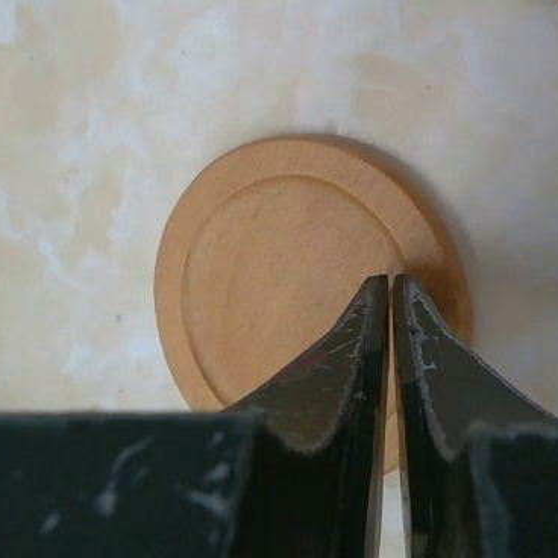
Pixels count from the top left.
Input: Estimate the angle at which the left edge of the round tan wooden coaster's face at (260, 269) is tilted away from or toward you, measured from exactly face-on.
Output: 32° away
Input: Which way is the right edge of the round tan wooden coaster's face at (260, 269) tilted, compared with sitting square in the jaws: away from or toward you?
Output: toward
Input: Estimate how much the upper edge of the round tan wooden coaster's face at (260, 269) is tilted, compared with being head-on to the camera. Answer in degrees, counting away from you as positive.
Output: -13
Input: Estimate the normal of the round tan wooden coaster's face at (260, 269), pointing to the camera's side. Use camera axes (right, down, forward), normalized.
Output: x=-0.50, y=0.21, z=-0.84
